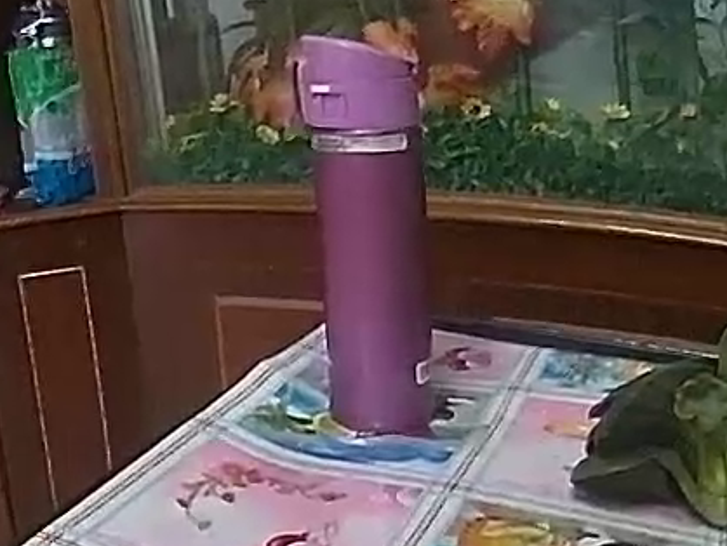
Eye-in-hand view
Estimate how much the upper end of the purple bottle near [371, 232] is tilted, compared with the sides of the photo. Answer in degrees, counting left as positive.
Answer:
4
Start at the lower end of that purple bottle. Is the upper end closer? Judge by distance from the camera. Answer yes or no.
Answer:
Yes.
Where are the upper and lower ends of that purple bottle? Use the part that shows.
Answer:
[350, 33] and [382, 434]
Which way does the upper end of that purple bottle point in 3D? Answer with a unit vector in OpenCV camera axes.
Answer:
x=-0.05, y=-0.97, z=-0.25
